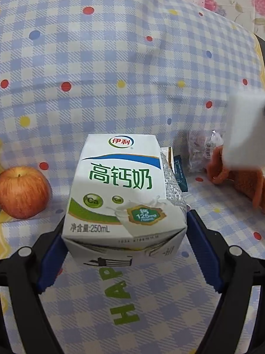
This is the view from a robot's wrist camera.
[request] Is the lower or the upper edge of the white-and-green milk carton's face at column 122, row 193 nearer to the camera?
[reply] Lower.
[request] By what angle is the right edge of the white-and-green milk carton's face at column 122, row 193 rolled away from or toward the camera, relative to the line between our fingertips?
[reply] Away by 3 degrees.
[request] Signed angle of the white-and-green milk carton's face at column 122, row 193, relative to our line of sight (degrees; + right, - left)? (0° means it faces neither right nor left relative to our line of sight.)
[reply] 3
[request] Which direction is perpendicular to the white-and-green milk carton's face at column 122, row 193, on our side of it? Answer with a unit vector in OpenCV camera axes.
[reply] [0.07, -0.74, -0.66]
